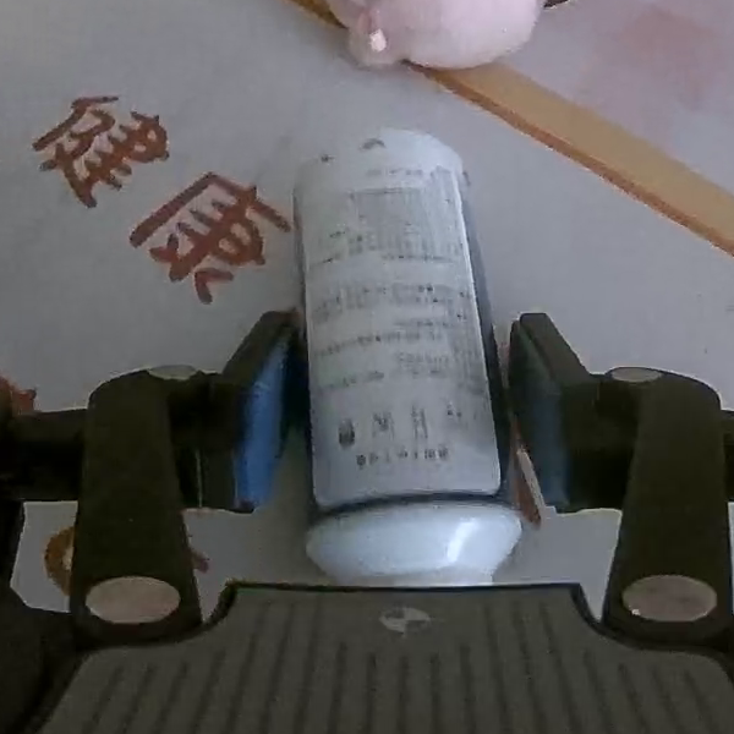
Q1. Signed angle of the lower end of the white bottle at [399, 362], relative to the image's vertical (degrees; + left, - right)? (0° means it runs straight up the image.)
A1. -7

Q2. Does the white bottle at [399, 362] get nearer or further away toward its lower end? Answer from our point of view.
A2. Nearer.

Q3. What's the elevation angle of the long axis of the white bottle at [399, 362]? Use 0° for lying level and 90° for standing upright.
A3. 3 degrees.

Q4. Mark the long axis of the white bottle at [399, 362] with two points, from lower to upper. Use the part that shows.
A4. [429, 589] and [370, 133]

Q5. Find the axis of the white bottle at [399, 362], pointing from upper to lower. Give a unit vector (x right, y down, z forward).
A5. x=0.09, y=0.89, z=-0.44

